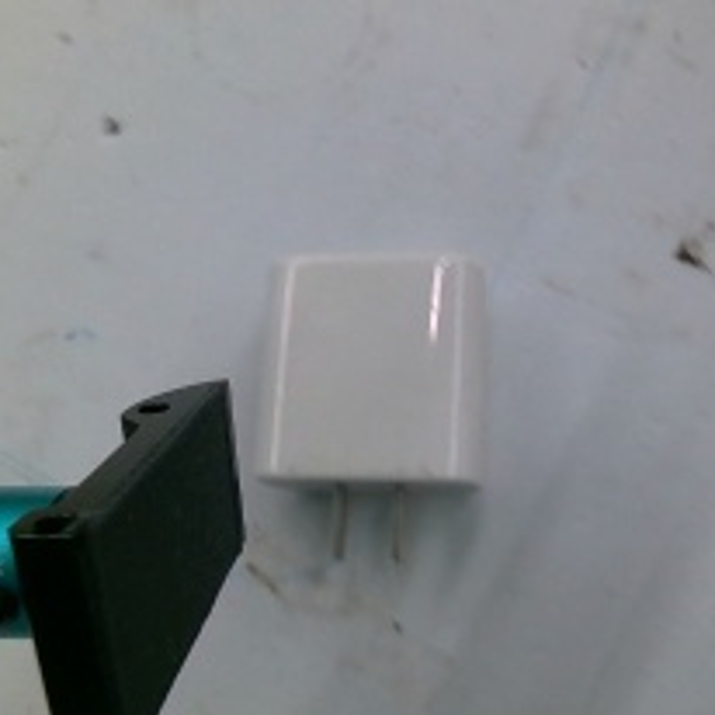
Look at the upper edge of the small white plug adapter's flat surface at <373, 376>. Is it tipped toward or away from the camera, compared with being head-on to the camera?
Away
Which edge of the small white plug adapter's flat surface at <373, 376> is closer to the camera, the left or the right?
Right
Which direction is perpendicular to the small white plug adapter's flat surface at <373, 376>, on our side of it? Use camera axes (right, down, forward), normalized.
(-0.17, -0.27, -0.95)
